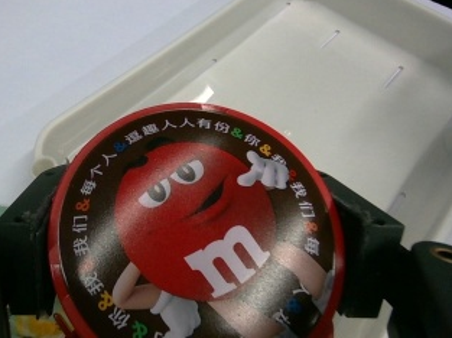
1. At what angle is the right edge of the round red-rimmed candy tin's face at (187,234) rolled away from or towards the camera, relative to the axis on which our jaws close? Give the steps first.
Normal (right, down, forward): x=0.25, y=-0.36, z=-0.90
Line between the fingertips: x=0.97, y=0.00, z=0.23
Result: 2° away from the camera
